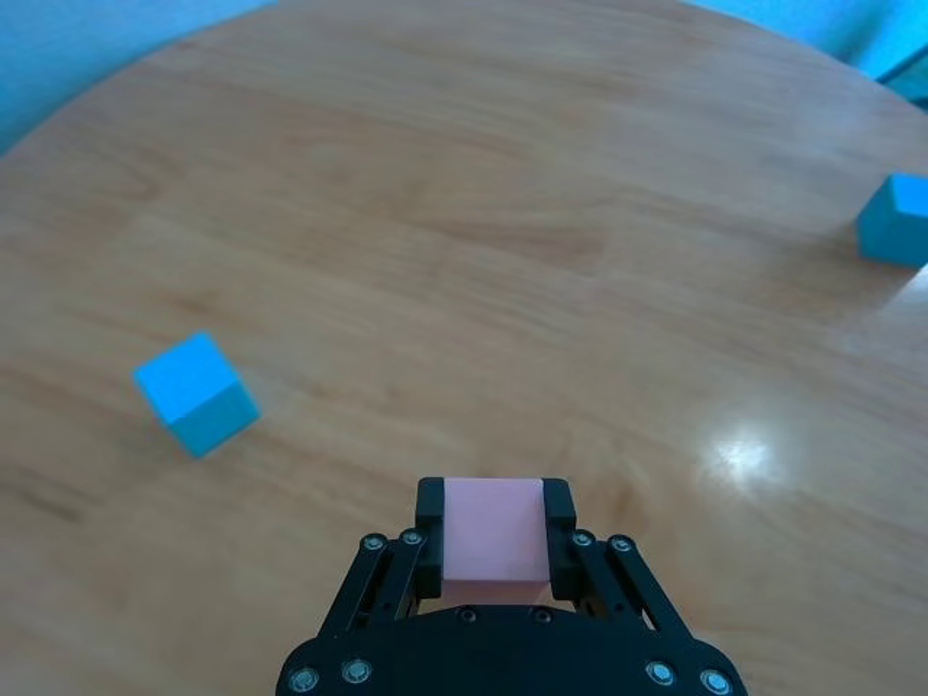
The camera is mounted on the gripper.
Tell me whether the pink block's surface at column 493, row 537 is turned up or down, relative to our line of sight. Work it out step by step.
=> Normal (right, down, forward): (0.01, -0.73, -0.68)
Result: Up
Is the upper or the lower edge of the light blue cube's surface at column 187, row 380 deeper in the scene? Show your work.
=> Normal (right, down, forward): (0.02, -0.55, -0.84)
Result: Upper
